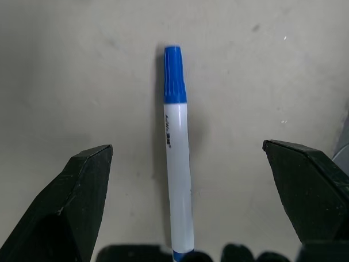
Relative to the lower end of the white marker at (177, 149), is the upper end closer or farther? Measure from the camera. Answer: closer
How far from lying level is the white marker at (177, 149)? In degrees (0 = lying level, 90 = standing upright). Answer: 1°
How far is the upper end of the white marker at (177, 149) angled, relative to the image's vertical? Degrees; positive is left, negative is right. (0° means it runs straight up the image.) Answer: 3
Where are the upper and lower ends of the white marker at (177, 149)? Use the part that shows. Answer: (171, 46) and (183, 261)
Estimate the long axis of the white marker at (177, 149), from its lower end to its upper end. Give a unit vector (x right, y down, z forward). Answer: [-0.06, -0.98, -0.18]
